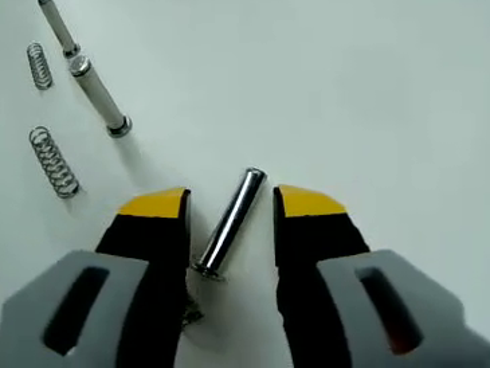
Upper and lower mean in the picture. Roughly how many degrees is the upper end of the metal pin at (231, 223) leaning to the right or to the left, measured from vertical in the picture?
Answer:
right by 28°
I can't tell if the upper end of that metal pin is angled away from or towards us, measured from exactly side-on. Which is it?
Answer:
away
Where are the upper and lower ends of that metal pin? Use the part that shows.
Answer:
(258, 169) and (202, 275)
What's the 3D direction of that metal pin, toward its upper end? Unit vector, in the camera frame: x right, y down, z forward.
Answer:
(0.41, -0.86, 0.30)
